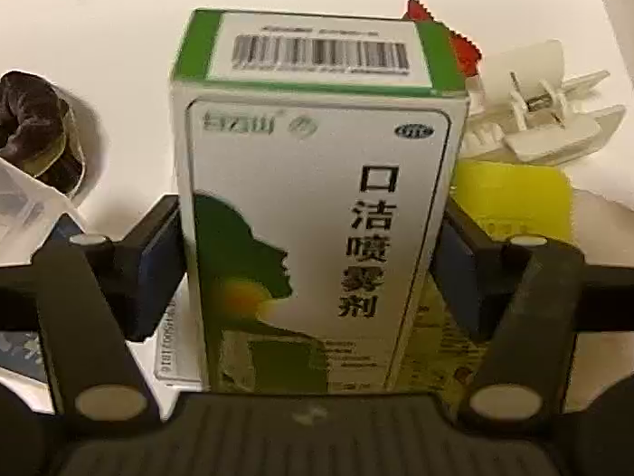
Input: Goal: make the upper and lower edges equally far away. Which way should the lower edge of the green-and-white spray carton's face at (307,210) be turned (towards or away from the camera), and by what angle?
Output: Turn it 37° towards the camera
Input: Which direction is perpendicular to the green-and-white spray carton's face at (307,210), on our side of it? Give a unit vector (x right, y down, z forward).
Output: (-0.03, 0.64, -0.77)
